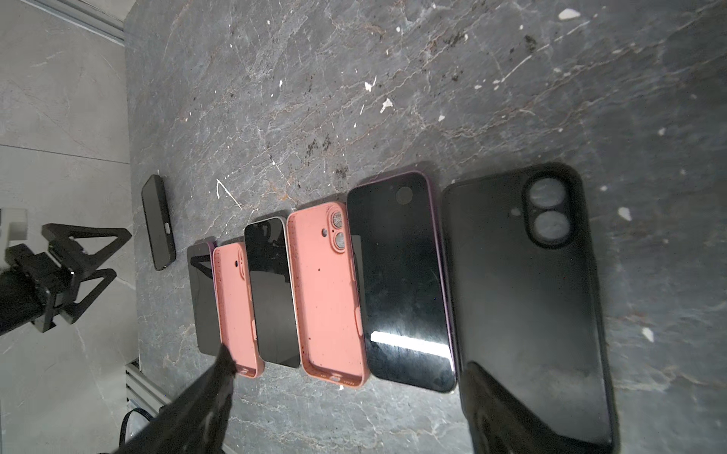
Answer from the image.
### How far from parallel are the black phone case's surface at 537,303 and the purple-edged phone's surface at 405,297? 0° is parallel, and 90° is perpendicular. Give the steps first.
Normal (right, down, forward): (-0.52, 0.03, -0.85)
Other normal: (-0.55, 0.06, -0.83)
Result: 2°

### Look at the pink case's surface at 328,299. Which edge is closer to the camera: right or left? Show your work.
Normal (right, down, forward): (-0.49, 0.03, -0.87)
Result: right

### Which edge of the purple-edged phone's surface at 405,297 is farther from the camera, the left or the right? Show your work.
Normal (right, down, forward): (-0.55, 0.06, -0.83)
Result: left

